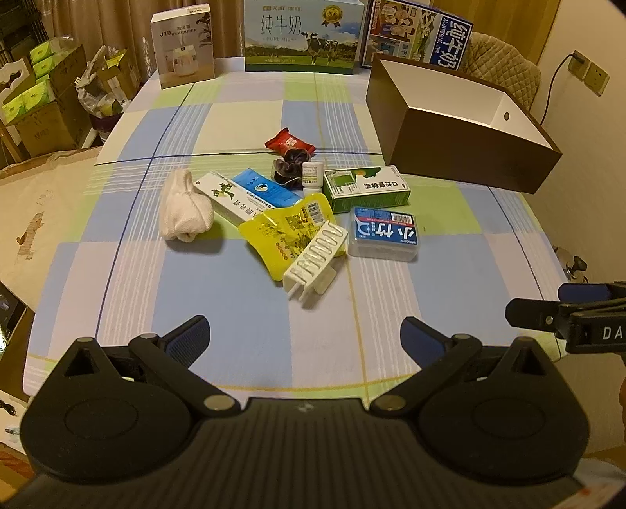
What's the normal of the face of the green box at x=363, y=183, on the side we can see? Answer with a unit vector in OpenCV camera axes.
(0.08, -0.55, -0.83)
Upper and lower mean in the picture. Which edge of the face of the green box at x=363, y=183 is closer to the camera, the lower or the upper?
The lower edge
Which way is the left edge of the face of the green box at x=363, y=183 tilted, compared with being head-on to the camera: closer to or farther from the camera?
Closer to the camera
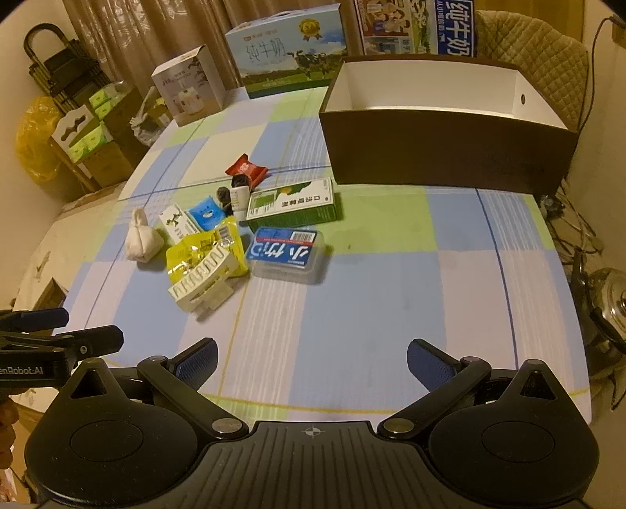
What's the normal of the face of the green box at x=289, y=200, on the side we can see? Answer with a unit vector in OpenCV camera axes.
(-0.21, -0.59, -0.78)
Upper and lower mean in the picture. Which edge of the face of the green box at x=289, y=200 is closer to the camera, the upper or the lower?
The lower edge
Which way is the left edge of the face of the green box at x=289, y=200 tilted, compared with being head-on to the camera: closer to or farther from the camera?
Farther from the camera
